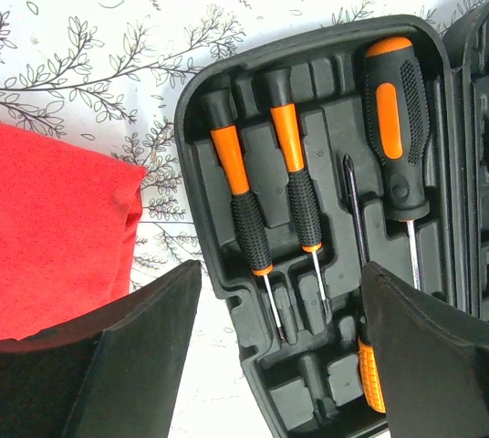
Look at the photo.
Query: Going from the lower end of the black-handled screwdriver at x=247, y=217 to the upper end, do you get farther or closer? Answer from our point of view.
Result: closer
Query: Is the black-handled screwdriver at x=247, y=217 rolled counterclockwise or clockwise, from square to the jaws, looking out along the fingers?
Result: counterclockwise
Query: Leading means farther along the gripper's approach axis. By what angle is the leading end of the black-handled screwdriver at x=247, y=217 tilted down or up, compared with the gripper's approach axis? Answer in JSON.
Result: {"direction": "up", "degrees": 61}
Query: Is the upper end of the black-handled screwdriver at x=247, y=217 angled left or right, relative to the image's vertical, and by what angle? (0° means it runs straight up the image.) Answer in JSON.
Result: {"direction": "left", "degrees": 16}
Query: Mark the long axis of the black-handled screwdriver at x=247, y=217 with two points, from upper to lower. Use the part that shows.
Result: x=211, y=91 and x=282, y=340
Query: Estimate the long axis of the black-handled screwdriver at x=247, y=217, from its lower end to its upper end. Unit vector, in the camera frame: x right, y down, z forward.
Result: (-0.26, -0.91, -0.32)
